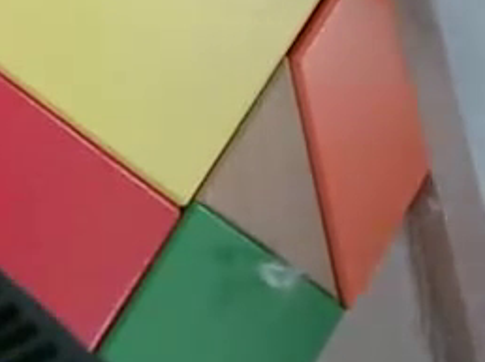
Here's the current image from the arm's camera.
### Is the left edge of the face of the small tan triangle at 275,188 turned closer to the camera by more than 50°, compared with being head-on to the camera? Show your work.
Normal (right, down, forward): x=0.46, y=-0.01, z=-0.89
Result: No.

